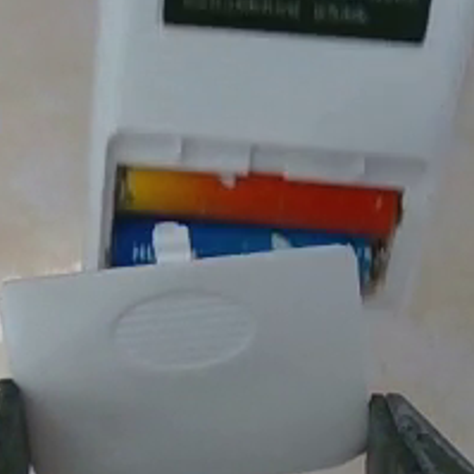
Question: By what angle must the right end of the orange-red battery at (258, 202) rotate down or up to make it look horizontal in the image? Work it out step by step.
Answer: Ends: right (399, 213); left (118, 190)
Result: Turn it 5 degrees up.

